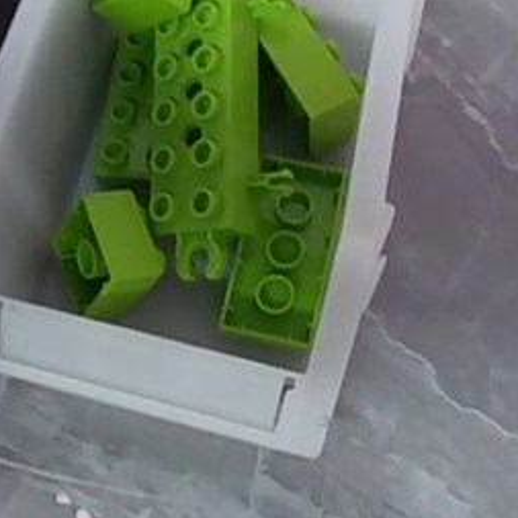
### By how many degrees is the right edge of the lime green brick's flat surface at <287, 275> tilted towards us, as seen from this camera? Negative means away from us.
4

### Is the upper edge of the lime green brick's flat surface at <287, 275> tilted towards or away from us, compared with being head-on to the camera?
Away.

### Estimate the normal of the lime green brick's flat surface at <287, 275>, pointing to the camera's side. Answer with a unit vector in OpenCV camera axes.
[-0.10, -0.25, -0.96]

